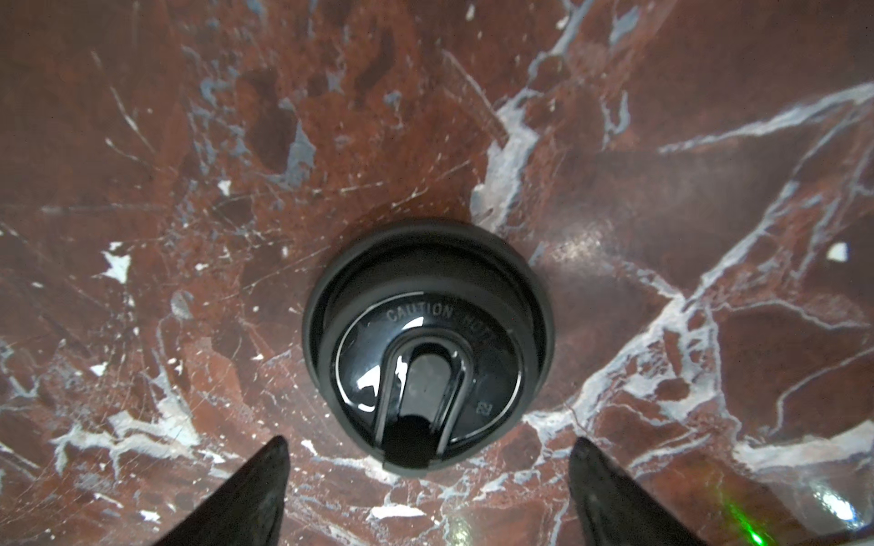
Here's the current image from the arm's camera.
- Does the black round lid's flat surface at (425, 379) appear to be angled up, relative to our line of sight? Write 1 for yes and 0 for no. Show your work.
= Normal (right, down, forward): (0.02, 0.40, -0.92)
Result: 0
